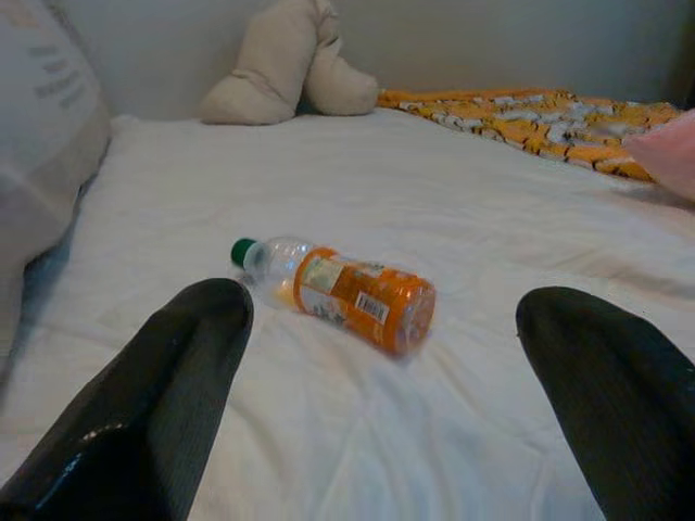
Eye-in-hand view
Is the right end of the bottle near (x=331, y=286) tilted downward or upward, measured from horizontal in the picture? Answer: downward
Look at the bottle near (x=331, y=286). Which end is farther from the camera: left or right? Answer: the left end
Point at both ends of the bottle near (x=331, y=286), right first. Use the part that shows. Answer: (x=430, y=323) and (x=232, y=249)
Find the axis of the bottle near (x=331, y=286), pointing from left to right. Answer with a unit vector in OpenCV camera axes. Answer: x=0.78, y=0.25, z=-0.57
